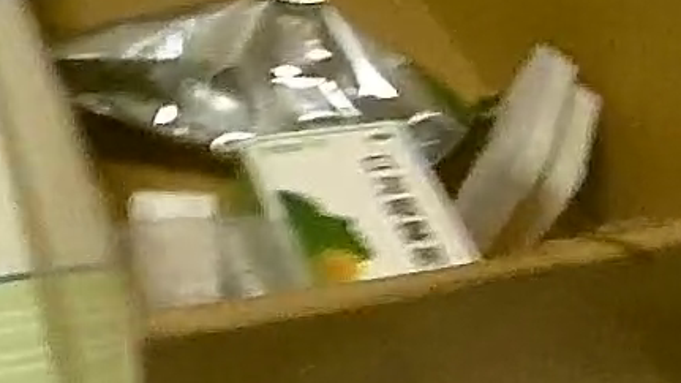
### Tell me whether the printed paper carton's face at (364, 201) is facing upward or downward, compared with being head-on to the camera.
Upward.

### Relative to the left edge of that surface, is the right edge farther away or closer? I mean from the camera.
Farther away.

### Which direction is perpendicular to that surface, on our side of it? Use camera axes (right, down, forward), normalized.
x=0.14, y=-0.77, z=-0.63

